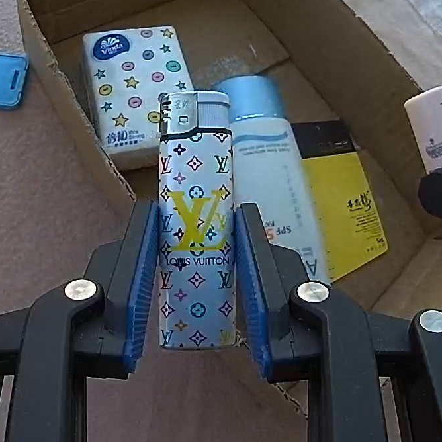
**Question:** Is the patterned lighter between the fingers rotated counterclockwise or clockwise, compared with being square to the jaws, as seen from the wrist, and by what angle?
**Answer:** 0°

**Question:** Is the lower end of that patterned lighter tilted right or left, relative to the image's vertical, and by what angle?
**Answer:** 0°

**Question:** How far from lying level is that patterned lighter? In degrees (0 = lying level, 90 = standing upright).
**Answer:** 8°

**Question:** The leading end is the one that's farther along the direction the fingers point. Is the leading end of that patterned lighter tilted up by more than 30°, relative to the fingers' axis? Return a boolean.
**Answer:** True

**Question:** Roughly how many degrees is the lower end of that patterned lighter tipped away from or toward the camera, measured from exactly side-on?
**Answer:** Toward by 7°

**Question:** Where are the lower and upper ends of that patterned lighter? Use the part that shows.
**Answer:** (197, 349) and (196, 90)

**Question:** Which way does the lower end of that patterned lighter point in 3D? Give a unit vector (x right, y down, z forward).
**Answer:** x=0.02, y=0.99, z=-0.11

